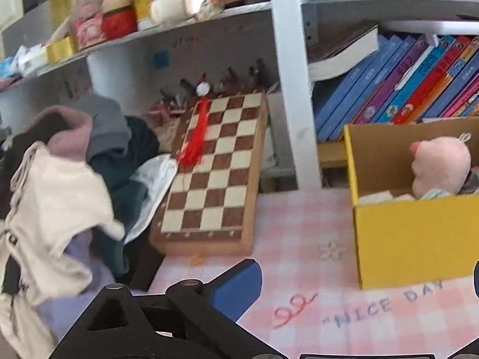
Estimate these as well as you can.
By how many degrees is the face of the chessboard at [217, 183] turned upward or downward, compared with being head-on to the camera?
Upward by 36°
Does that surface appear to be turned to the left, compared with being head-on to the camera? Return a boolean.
True
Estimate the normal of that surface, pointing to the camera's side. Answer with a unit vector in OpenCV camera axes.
[-0.31, -0.56, -0.77]
